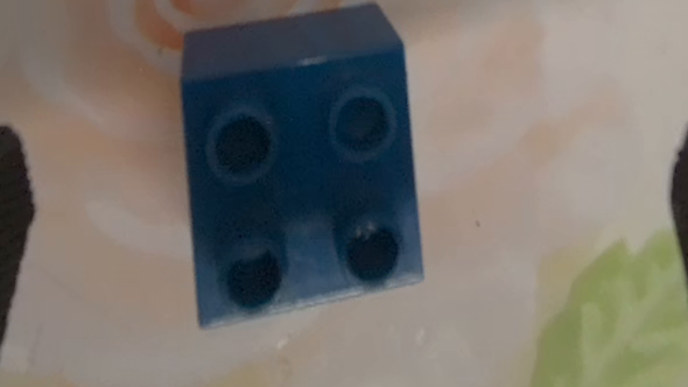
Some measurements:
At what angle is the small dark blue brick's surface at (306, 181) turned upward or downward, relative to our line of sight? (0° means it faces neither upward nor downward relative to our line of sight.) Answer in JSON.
{"direction": "down", "degrees": 22}

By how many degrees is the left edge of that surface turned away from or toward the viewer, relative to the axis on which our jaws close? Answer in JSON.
{"direction": "toward", "degrees": 9}

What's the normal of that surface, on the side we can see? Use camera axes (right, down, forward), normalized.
[0.13, 0.38, -0.92]

